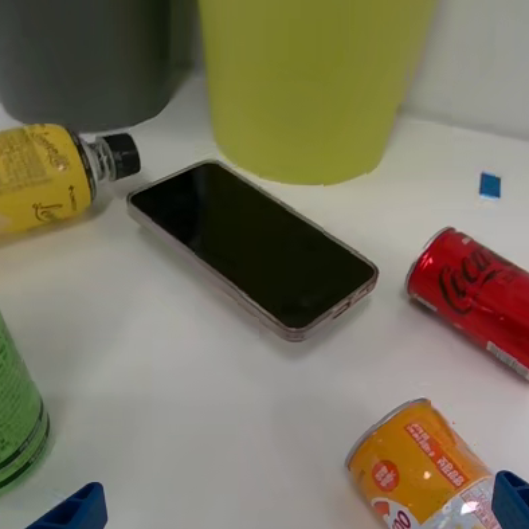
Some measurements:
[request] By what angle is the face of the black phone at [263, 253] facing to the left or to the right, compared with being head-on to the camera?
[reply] 4° to the right
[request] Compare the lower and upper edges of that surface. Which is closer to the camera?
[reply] the lower edge
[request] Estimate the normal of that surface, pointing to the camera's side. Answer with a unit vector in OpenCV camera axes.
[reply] (0.04, -0.74, -0.67)
